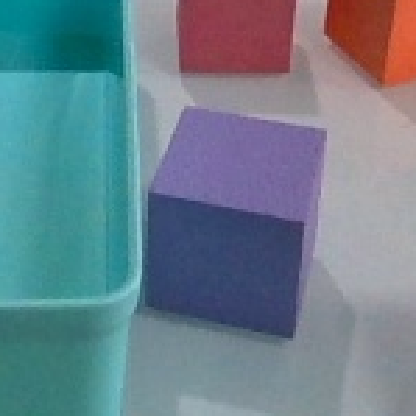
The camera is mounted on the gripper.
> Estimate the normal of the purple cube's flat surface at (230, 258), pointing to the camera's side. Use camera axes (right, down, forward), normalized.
x=-0.20, y=0.63, z=-0.75
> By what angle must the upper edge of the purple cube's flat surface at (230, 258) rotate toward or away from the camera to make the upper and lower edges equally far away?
Turn it 42° away from the camera.
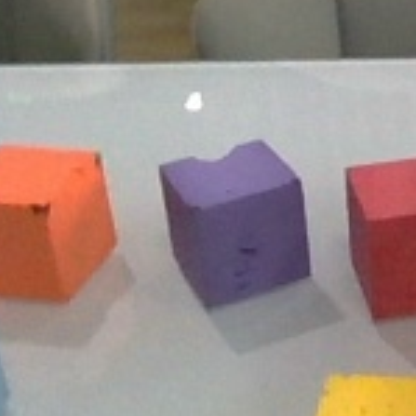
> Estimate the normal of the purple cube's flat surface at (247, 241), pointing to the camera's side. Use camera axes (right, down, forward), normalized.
x=0.31, y=0.46, z=-0.83
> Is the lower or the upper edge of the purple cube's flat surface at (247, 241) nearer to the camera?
The upper edge.
